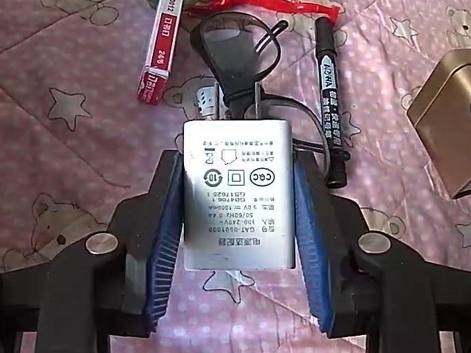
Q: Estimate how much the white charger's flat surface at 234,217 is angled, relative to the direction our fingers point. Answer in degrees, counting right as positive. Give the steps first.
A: Normal (right, down, forward): x=-0.04, y=0.08, z=-1.00
Fingers: x=-0.01, y=-0.53, z=0.85
Result: -3
